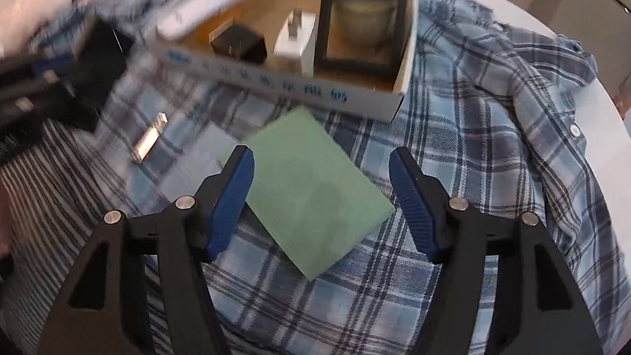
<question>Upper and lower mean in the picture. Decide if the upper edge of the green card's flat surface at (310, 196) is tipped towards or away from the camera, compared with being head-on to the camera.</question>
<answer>away</answer>
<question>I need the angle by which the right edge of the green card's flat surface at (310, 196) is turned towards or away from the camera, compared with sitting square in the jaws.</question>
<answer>away by 4°</answer>
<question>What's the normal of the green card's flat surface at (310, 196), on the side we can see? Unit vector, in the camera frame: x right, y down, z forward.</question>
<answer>x=0.07, y=-0.26, z=-0.96</answer>
